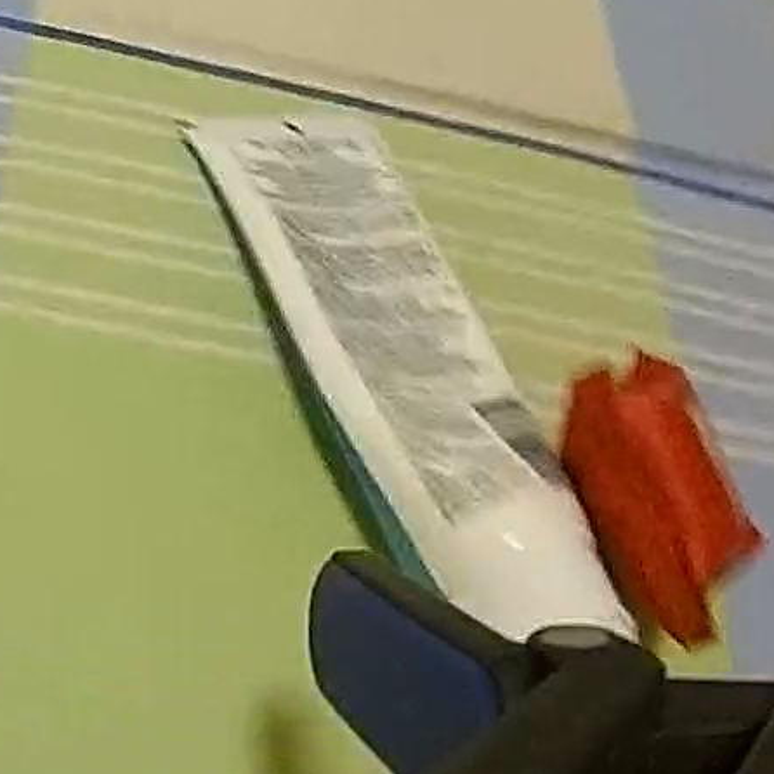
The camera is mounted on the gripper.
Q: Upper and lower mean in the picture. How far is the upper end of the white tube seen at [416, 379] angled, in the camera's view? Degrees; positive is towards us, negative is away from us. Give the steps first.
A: Ends: upper [251, 82]; lower [563, 682]
Axis, lower to upper (right, down, forward): [-0.35, -0.69, 0.63]
Result: -42
